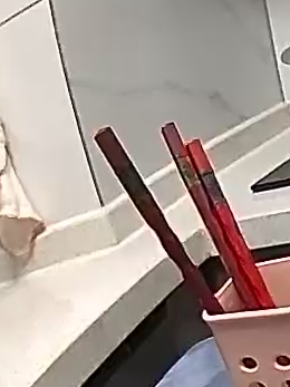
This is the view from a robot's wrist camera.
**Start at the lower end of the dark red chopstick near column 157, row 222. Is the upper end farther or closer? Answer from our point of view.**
Closer

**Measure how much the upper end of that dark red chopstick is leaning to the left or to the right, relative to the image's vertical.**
Left by 32 degrees

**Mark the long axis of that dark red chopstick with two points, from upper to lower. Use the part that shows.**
column 100, row 129 and column 218, row 314

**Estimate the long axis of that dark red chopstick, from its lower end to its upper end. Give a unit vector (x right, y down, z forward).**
[-0.56, -0.82, -0.11]

